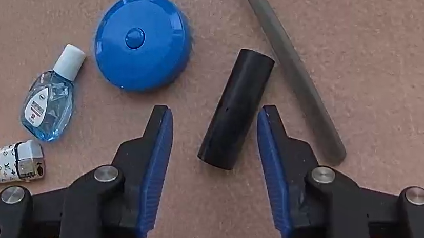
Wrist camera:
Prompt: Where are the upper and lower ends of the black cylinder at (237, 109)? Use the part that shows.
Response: (258, 52) and (214, 167)

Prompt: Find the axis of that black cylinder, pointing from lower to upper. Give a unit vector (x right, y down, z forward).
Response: (0.35, -0.93, -0.08)

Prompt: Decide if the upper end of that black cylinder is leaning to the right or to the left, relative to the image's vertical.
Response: right

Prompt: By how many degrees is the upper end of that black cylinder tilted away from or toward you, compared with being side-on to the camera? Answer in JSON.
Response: {"direction": "toward", "degrees": 2}

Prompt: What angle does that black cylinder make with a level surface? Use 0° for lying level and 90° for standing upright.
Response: 1°

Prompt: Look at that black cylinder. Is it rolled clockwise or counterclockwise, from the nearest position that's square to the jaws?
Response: CW

